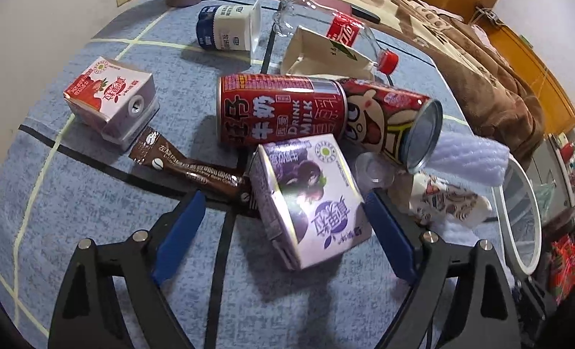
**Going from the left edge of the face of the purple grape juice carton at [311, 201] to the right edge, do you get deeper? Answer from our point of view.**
Yes.

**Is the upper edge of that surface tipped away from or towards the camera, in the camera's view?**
Away.

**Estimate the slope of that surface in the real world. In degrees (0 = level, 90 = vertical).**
5°.

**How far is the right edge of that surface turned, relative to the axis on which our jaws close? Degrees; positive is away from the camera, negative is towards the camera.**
13

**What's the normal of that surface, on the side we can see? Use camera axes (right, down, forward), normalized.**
(0.25, -0.35, -0.90)

